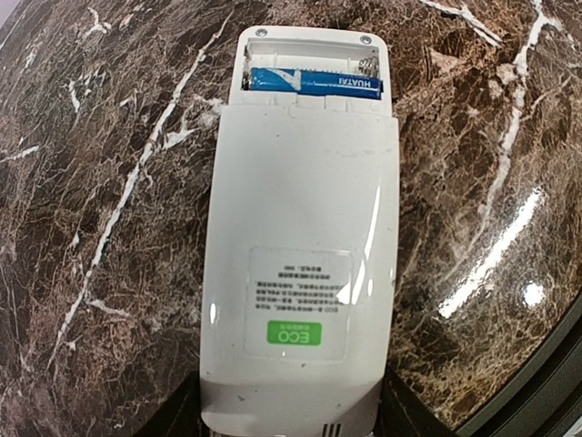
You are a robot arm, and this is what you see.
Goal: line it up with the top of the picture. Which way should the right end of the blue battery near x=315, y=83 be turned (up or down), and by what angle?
turn it 5° up
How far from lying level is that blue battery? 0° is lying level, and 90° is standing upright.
12°
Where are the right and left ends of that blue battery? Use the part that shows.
x=381, y=90 and x=249, y=79
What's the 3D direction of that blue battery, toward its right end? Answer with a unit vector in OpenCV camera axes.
x=1.00, y=0.09, z=-0.03
